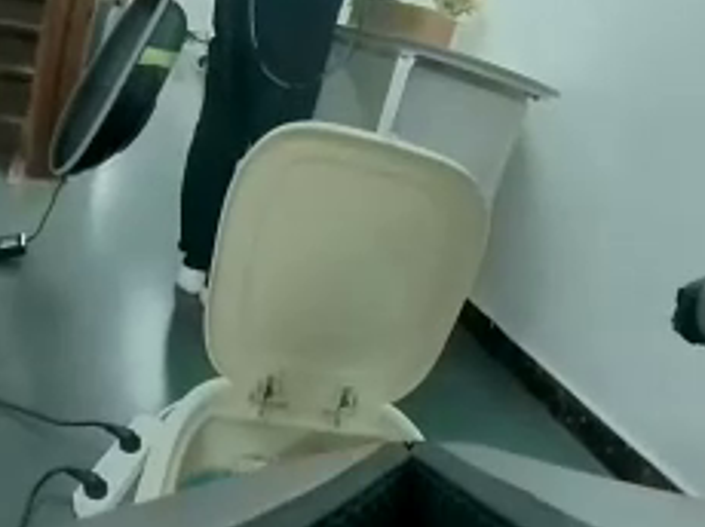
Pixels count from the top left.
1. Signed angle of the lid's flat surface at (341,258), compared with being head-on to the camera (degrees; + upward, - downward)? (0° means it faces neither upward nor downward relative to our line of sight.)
-27
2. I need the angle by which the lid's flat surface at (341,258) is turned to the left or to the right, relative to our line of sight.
to the right by 2 deg
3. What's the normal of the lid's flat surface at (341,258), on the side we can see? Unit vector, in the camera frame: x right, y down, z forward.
(0.06, 0.47, -0.88)
